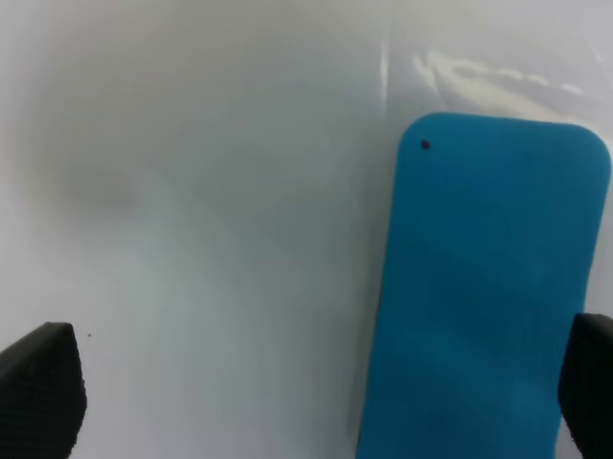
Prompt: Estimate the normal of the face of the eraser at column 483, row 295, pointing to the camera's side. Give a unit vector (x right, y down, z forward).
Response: [-0.30, 0.02, -0.95]

